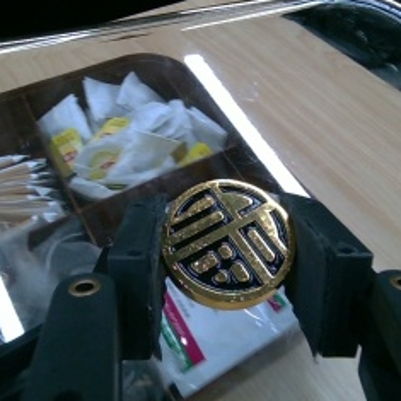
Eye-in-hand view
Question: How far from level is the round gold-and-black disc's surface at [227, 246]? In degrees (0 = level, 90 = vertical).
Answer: 7°

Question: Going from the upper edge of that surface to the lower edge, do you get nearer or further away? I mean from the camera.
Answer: nearer

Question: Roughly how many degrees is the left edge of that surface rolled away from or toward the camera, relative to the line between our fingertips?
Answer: away by 6°

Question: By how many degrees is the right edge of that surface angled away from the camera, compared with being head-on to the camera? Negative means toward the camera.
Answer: -1

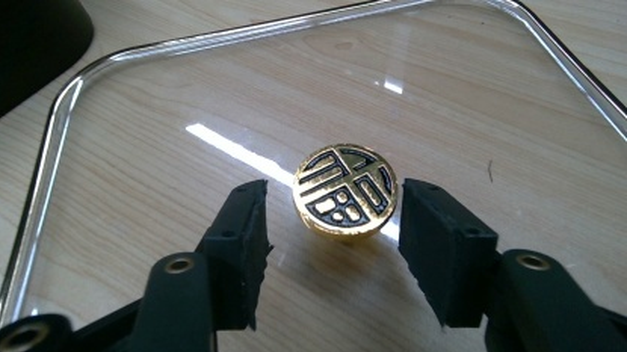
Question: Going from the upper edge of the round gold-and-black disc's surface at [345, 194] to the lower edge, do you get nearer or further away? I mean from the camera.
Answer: nearer

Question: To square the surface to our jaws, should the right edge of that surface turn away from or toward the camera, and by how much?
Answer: turn it away from the camera by 5°

